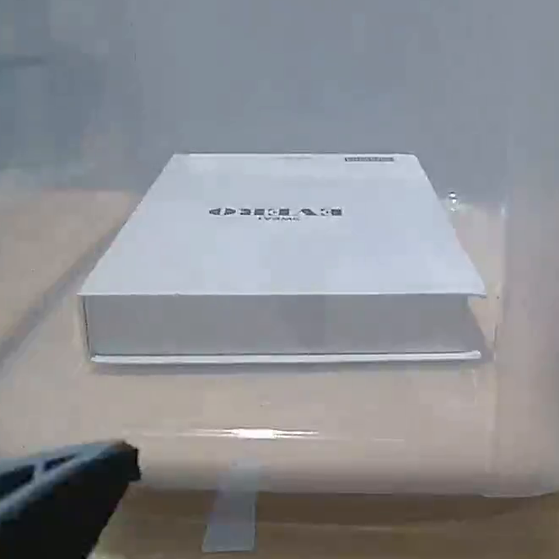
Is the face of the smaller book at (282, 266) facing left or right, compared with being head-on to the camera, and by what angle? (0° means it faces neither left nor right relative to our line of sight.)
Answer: 8° left
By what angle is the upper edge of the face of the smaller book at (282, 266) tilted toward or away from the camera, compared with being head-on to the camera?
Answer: 25° toward
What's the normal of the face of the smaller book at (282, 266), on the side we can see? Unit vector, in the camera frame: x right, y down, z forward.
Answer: [-0.13, 0.43, -0.89]
